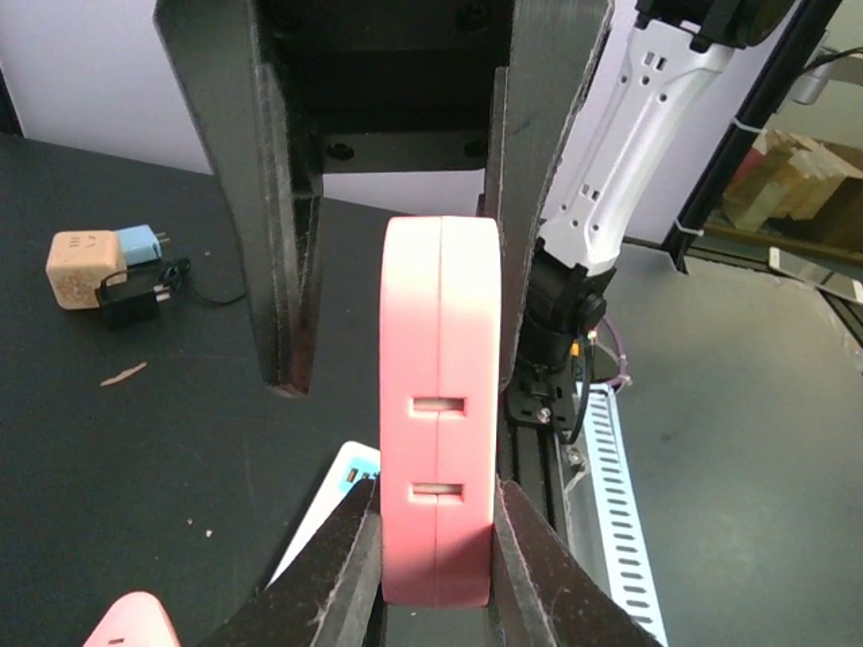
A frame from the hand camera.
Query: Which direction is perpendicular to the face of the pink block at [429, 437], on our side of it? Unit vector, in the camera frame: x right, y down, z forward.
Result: x=0.00, y=0.15, z=-0.99
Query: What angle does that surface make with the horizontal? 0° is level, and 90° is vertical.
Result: 57°
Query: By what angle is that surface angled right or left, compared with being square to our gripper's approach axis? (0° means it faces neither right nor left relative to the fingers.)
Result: 1° right
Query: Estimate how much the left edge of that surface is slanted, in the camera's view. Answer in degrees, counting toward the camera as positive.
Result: 0
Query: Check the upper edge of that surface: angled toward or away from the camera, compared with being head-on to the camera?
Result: toward
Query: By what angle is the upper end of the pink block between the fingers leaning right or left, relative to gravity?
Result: 18° left
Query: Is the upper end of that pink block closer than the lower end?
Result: yes
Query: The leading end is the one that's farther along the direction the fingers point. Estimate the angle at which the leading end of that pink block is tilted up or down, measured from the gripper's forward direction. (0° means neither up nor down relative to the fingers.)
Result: 73° up
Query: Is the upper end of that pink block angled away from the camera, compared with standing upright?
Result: yes
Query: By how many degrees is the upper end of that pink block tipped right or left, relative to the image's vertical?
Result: 2° right
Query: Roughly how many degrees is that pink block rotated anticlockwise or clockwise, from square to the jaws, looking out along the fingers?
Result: 2° clockwise
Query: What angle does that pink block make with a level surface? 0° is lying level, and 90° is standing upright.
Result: 54°
